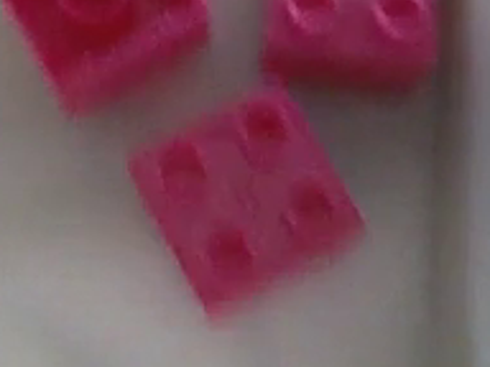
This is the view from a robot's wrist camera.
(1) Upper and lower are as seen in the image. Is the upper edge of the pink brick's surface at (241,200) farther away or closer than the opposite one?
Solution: Farther away.
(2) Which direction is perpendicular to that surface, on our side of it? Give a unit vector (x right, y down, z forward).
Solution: (0.04, -0.17, -0.98)
